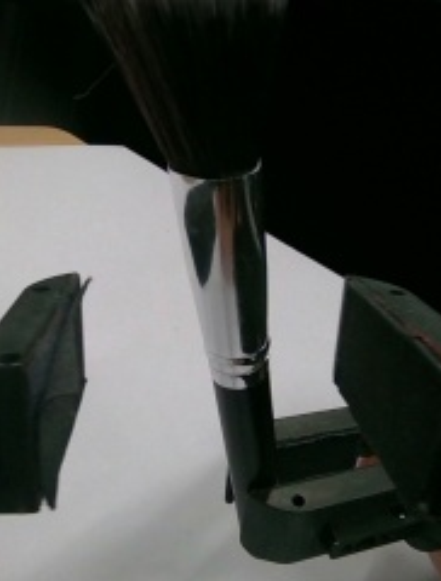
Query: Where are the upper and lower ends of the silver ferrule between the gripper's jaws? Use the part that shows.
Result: (217, 164) and (243, 388)
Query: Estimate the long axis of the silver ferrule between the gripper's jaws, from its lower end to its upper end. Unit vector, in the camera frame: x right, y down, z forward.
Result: (-0.11, -0.80, -0.59)
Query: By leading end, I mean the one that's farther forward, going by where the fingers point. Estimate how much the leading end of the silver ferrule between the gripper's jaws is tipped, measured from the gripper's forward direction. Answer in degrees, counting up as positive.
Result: -72
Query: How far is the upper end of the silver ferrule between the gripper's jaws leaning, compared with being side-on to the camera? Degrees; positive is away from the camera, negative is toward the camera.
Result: -36
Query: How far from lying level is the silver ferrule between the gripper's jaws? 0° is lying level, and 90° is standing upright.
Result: 60°
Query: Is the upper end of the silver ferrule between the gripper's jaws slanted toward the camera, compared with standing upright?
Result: yes
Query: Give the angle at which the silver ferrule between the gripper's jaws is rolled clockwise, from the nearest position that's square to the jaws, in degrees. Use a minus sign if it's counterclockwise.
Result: -10
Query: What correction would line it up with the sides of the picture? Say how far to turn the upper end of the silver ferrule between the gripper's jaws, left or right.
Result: turn it 7° right
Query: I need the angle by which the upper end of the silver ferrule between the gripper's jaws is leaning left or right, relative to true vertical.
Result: 27° left
